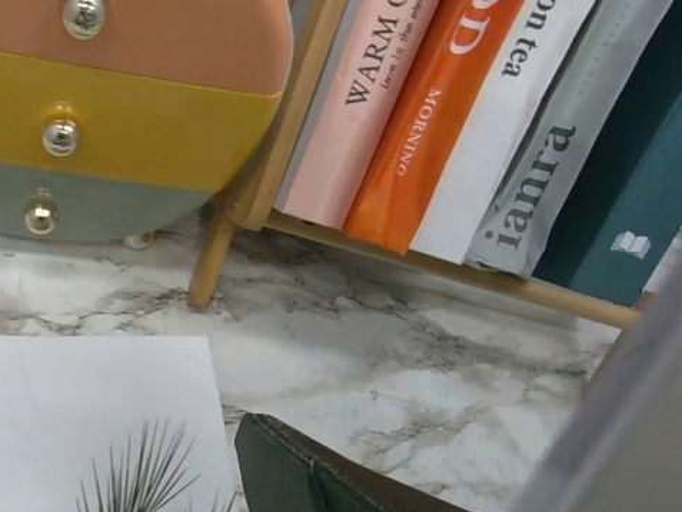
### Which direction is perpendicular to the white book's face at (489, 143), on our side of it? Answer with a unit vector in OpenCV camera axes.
[0.39, 0.21, -0.90]

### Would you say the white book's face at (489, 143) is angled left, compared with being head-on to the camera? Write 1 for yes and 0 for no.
0

